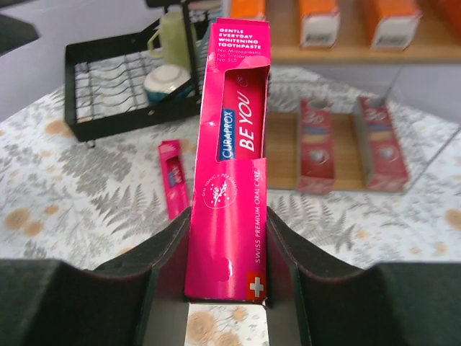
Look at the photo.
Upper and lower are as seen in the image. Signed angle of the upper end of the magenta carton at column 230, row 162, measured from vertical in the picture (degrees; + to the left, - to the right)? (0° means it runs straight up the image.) -2
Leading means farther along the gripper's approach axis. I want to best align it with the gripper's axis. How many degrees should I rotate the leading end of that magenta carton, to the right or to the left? turn it left by 2 degrees
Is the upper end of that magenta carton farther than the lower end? yes
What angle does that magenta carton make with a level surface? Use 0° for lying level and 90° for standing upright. 9 degrees
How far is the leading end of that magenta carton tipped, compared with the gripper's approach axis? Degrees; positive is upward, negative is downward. 13
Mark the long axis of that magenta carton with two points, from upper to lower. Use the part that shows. column 235, row 19 and column 225, row 300
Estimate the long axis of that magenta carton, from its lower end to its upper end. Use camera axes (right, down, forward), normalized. (0.03, -0.89, 0.46)
